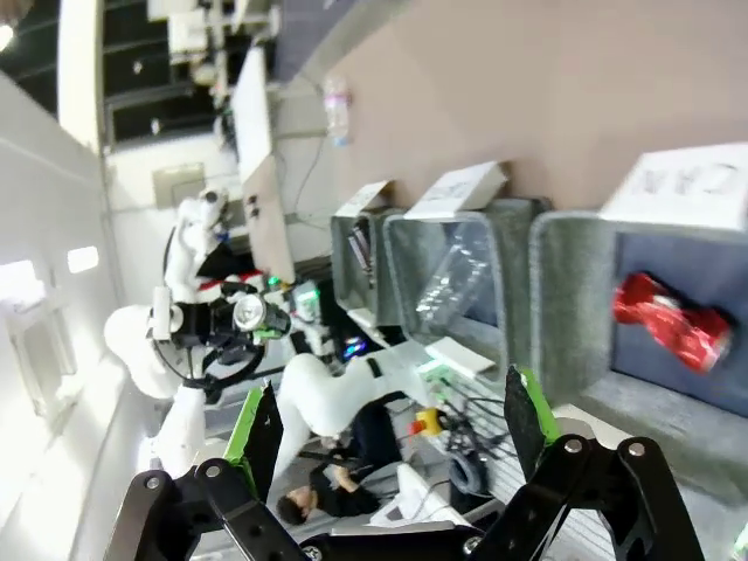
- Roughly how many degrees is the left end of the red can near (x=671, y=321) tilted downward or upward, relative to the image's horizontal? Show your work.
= Ends: left (x=617, y=287); right (x=723, y=357)
Result: 33° upward
